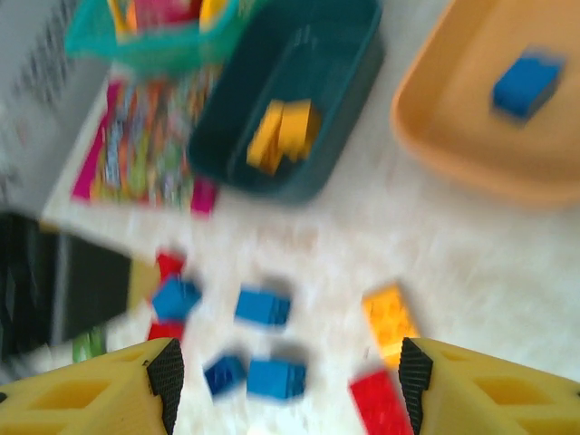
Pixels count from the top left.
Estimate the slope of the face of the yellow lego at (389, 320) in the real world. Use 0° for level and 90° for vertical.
3°
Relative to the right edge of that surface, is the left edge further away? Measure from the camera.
yep
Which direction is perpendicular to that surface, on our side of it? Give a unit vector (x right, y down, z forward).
(-0.48, -0.36, -0.80)
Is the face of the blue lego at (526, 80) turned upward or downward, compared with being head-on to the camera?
up
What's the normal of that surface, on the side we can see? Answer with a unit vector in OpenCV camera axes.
(-0.46, -0.32, -0.83)
